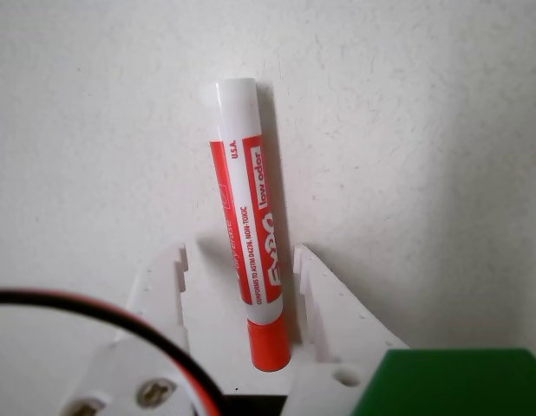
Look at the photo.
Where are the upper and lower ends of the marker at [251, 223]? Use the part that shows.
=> [227, 79] and [274, 370]
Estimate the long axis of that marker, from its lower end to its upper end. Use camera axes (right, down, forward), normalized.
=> (-0.13, -0.93, -0.35)
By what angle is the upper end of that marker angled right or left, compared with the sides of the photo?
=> 9 degrees left
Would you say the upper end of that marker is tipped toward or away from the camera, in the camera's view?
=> Toward
